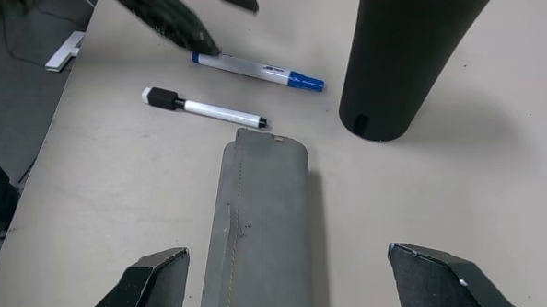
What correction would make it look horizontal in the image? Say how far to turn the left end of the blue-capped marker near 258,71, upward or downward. Turn it 13 degrees downward.
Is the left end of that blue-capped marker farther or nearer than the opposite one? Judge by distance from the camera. Farther.
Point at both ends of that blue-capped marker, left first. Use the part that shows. 192,55 and 323,86
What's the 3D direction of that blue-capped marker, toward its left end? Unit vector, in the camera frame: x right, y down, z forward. x=-0.94, y=-0.28, z=0.22
